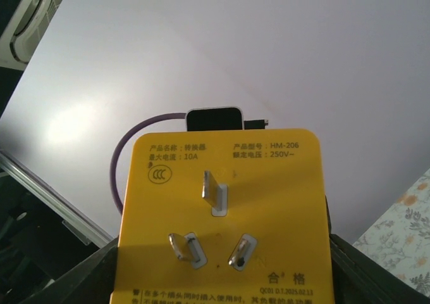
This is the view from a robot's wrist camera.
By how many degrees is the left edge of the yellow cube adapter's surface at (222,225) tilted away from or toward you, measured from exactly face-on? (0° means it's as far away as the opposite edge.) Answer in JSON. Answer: {"direction": "away", "degrees": 7}
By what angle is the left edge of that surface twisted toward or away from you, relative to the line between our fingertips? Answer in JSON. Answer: {"direction": "away", "degrees": 5}
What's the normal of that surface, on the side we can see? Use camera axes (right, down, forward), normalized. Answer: (-0.14, -0.37, -0.92)
